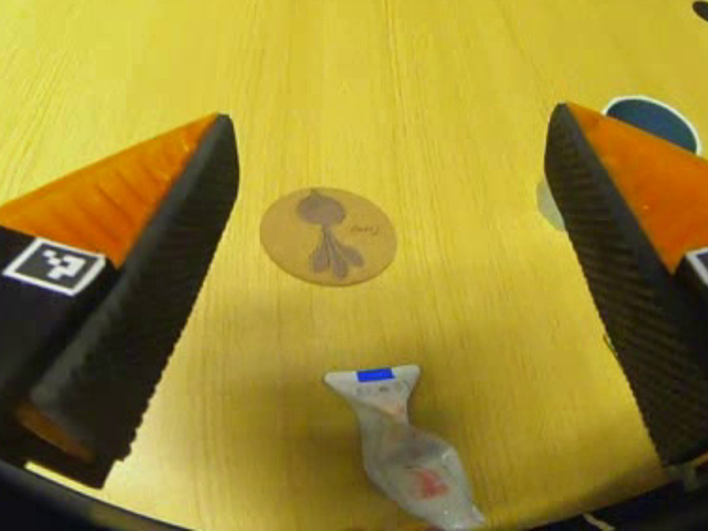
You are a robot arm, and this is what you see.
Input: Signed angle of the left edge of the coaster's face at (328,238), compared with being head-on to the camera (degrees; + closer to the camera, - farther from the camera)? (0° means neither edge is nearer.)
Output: 13
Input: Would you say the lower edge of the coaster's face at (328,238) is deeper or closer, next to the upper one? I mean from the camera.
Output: Closer.
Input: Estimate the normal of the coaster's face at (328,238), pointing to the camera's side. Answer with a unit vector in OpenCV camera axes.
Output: [0.24, -0.35, -0.91]
